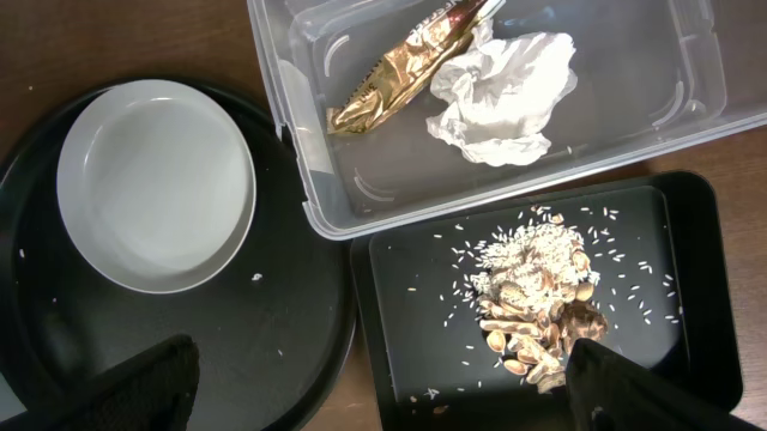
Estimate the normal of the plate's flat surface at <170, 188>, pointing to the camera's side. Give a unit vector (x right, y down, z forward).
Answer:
(-0.08, 0.05, -1.00)
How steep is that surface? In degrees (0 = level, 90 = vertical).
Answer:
1 degree
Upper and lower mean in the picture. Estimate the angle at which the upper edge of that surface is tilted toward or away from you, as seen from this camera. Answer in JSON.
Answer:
{"direction": "none", "degrees": 0}
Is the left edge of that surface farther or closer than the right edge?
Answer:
farther
